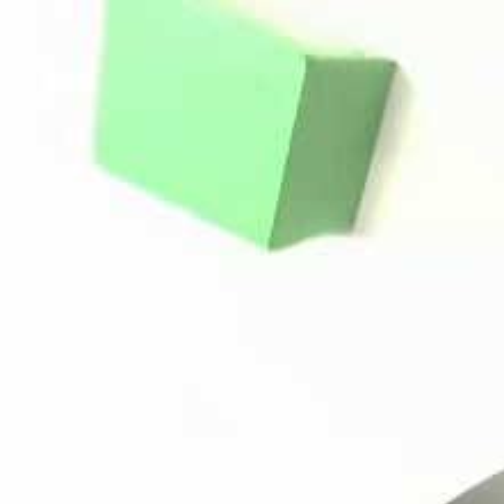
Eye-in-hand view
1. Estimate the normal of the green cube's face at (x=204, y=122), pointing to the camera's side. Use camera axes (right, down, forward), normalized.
x=-0.53, y=0.21, z=-0.82
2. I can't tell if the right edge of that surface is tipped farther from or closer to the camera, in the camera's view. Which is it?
Closer.
